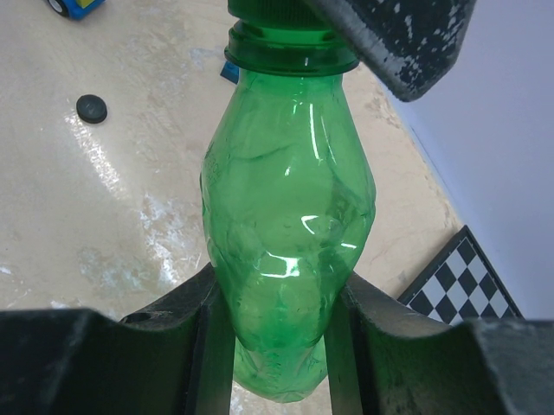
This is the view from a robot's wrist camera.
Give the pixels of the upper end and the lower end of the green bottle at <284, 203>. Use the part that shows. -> <292, 0> and <277, 401>
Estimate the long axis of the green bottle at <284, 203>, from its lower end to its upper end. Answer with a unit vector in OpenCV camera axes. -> (0.03, -0.95, -0.32)
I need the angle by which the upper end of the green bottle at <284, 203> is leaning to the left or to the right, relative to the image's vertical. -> 2 degrees to the right
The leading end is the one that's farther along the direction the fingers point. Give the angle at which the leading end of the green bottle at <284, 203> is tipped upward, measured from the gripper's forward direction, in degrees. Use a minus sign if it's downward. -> 59
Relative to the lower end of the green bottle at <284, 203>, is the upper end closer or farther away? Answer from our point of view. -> closer
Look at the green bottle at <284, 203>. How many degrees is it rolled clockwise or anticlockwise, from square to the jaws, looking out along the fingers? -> 2 degrees clockwise
